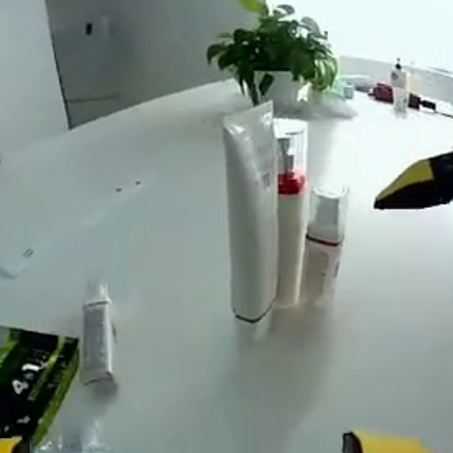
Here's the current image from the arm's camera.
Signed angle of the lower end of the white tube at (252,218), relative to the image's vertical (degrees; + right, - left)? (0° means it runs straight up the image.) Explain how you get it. Ends: lower (251,335); upper (249,103)
Result: 1
